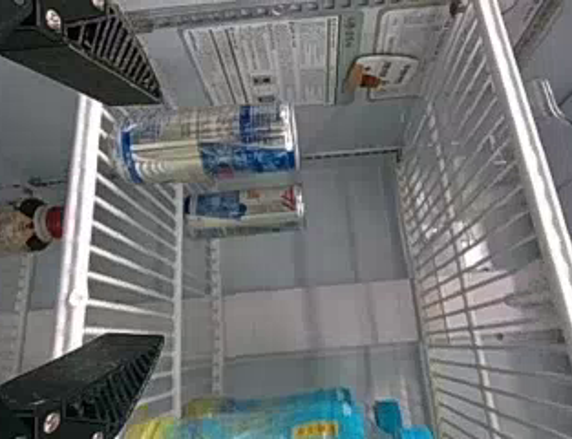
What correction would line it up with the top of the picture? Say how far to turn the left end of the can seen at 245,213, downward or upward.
turn it up by 6°
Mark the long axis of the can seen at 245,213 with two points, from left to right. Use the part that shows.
186,219 and 302,206
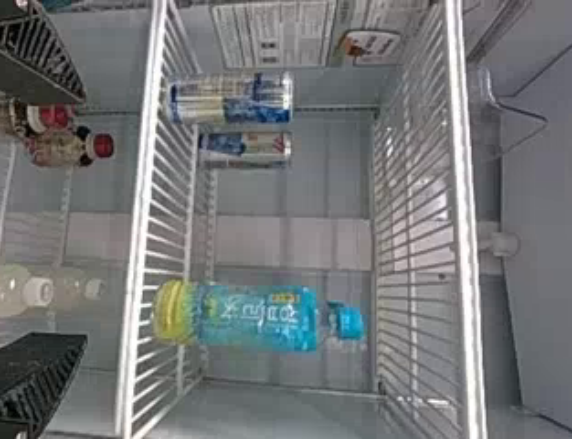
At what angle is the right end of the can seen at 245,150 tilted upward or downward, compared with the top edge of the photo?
up by 1°
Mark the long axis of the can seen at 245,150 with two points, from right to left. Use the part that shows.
291,149 and 199,151
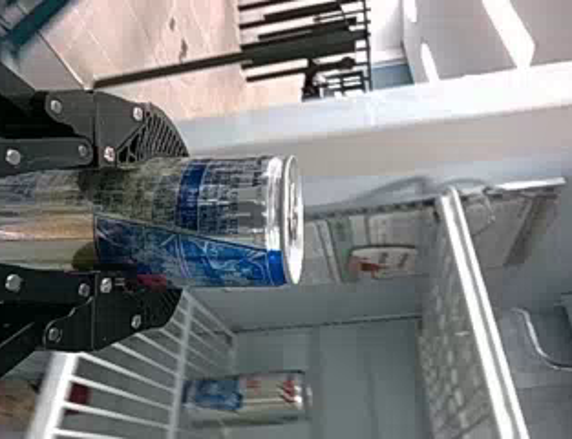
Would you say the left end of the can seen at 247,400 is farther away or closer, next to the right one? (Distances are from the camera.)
farther away
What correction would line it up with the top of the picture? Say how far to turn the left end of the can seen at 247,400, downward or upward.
turn it up by 6°
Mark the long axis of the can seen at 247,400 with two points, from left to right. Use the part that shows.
182,406 and 310,394
